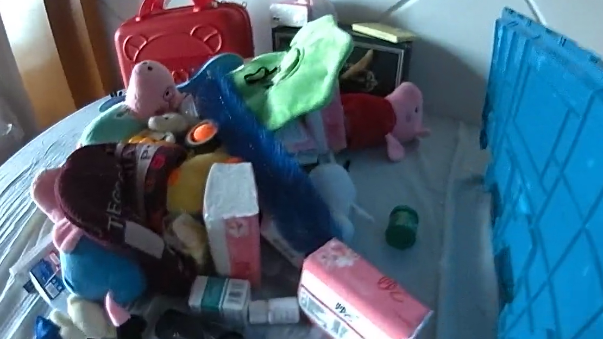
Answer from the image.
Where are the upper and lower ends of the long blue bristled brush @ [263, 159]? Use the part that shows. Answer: [196, 69] and [327, 253]
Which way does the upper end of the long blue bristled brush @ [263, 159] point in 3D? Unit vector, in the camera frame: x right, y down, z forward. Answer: [-0.55, -0.74, 0.39]
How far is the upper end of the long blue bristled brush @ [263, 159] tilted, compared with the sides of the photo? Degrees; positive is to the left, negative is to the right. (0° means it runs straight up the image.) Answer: 36
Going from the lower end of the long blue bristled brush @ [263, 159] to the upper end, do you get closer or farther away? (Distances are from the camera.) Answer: farther away
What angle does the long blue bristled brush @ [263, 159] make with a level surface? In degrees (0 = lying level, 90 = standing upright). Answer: 22 degrees
